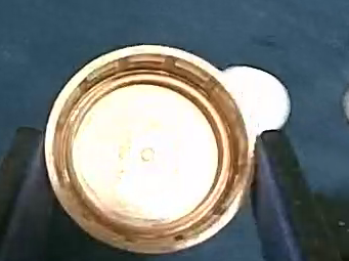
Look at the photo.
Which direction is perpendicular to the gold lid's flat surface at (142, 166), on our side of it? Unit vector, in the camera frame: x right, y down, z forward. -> x=0.19, y=-0.20, z=-0.96
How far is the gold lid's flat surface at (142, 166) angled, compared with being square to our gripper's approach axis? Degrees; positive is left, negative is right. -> -12
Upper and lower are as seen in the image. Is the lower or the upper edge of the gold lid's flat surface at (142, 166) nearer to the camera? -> The lower edge
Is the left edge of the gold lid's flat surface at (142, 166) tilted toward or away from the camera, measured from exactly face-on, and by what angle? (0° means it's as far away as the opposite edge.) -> 8° toward the camera
